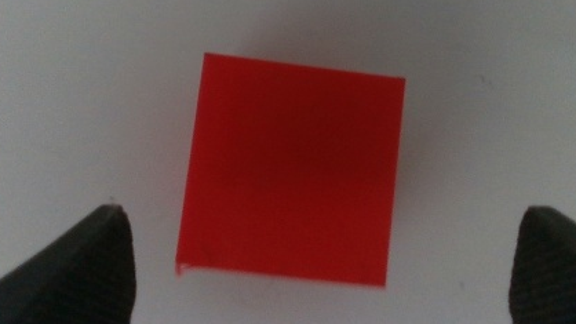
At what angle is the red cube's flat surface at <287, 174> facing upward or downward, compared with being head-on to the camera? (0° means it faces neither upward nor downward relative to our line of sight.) Downward by 5 degrees.
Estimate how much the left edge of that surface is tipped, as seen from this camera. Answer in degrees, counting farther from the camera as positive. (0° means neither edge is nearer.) -4
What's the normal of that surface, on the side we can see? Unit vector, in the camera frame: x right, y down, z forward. [0.06, 0.06, -1.00]
